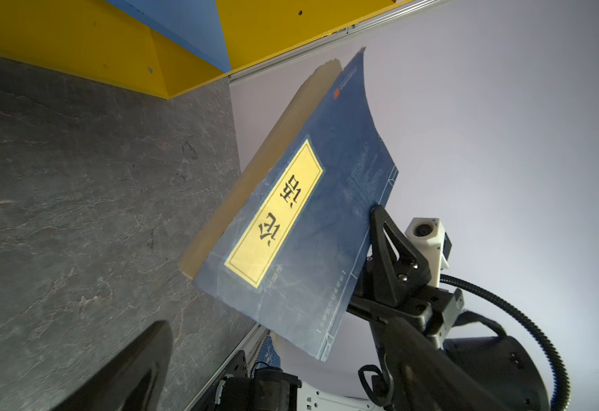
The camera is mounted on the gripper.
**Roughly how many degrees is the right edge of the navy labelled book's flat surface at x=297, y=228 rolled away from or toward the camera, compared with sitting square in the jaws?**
37° away

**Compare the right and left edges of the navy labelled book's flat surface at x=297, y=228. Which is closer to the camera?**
left

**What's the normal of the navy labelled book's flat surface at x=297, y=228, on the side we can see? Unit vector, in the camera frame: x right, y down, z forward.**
[0.70, 0.04, -0.71]

